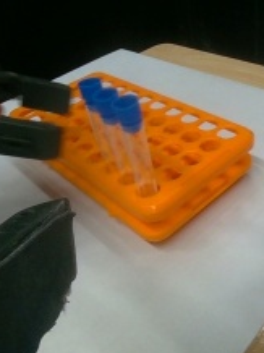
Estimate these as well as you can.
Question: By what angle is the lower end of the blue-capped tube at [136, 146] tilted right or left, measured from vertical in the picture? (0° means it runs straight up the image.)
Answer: 13 deg right

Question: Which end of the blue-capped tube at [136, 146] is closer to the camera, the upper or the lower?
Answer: Upper

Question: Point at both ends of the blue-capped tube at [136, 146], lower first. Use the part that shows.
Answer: [147, 196] and [124, 95]

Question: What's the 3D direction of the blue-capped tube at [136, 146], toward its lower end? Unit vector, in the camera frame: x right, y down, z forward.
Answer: x=0.18, y=0.72, z=0.67

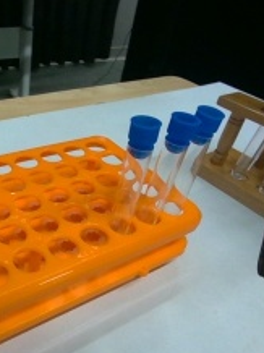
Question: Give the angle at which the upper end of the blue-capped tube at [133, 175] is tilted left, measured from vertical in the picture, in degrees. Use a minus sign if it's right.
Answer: -15

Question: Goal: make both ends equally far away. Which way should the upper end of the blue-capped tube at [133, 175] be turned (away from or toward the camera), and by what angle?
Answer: Turn it 37 deg away from the camera

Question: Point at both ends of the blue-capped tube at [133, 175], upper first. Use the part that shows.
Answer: [149, 115] and [118, 232]

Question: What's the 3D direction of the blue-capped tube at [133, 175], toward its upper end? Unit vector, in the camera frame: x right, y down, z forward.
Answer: x=0.20, y=-0.79, z=-0.59

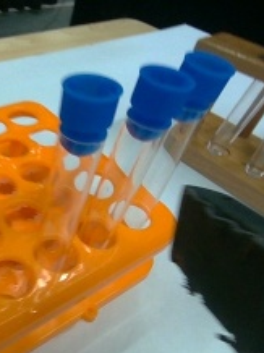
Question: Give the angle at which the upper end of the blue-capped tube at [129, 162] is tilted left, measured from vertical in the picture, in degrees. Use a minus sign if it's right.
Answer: -25

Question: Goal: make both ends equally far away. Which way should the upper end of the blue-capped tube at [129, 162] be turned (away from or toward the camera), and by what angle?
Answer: Turn it 43 deg away from the camera

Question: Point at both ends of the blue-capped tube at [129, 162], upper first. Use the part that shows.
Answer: [173, 70] and [89, 245]

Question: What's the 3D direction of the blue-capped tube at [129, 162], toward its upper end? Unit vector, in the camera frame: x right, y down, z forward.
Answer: x=0.32, y=-0.67, z=-0.67

